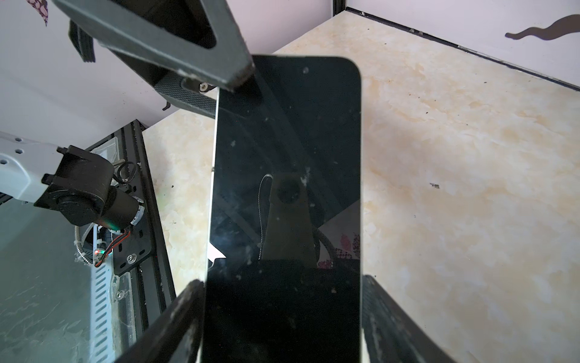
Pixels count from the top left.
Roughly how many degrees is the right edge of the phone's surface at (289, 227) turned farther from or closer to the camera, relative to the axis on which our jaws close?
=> Closer to the camera by 3 degrees
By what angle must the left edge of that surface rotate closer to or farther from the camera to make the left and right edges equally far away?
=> 0 degrees
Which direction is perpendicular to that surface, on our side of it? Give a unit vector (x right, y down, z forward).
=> (0.00, -0.10, -1.00)
